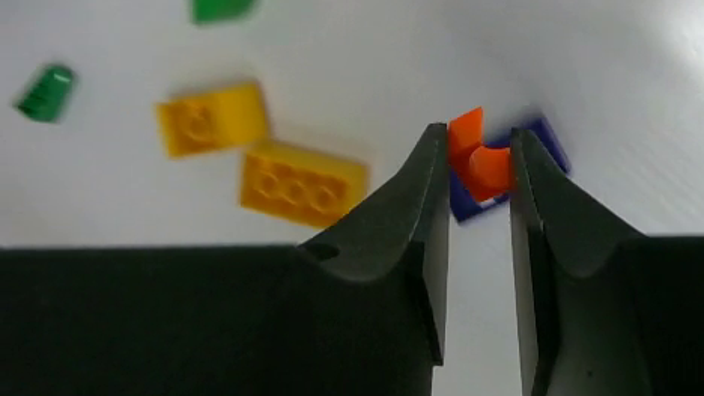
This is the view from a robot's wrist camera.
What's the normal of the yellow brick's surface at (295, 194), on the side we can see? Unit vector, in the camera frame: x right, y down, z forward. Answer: (-0.42, 0.30, -0.86)
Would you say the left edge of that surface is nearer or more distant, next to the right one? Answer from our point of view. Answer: More distant.
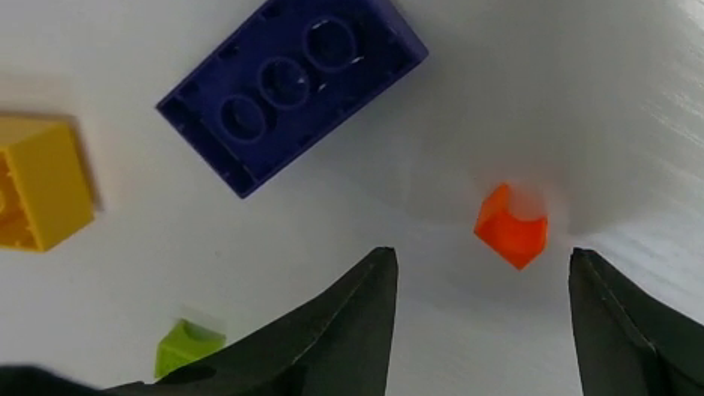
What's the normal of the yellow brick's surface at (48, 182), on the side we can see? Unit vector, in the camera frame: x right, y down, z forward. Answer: (0.93, 0.05, -0.36)
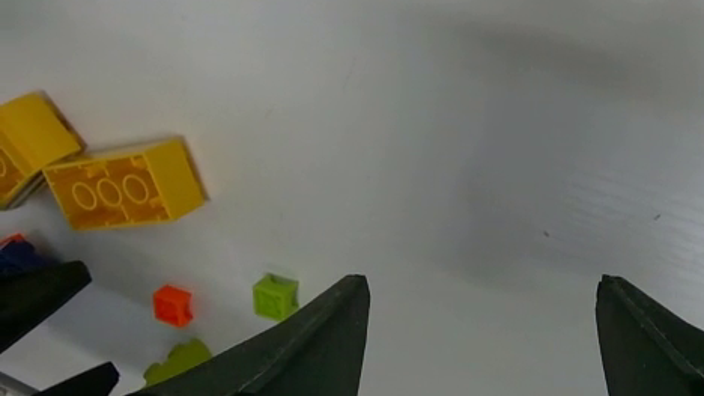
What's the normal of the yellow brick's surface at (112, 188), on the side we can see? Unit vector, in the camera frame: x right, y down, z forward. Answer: (-0.47, 0.42, -0.77)
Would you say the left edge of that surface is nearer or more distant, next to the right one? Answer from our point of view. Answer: More distant.
